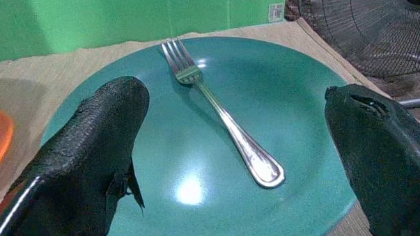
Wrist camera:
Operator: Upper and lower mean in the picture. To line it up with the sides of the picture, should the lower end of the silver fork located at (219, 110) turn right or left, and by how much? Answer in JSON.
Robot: {"turn": "left", "degrees": 38}
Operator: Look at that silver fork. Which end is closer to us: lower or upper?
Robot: The lower end
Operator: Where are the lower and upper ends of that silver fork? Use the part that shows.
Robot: (277, 185) and (165, 41)
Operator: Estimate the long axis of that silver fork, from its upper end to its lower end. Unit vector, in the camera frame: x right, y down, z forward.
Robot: (0.46, 0.63, -0.63)
